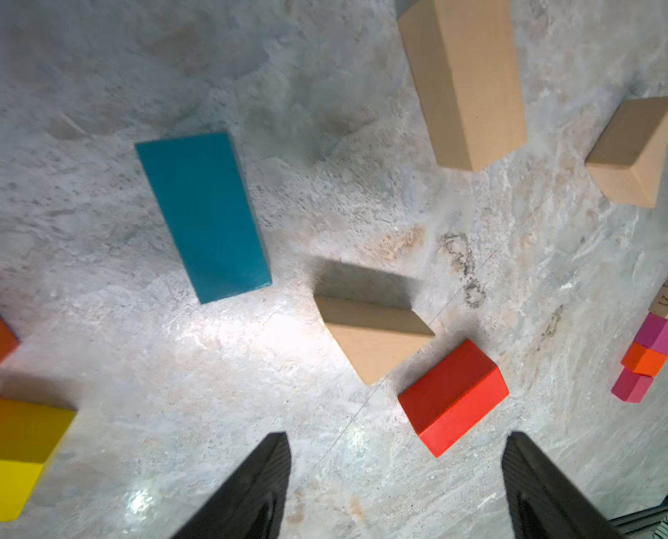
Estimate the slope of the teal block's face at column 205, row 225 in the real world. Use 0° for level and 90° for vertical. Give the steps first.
Normal (right, down, forward): [0.19, 0.34, -0.92]
Up: [0.21, 0.35, -0.91]
Result: 1 deg.
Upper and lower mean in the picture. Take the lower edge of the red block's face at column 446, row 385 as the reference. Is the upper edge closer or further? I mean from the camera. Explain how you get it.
Normal (right, down, forward): [-0.53, -0.70, -0.48]
Result: Further.
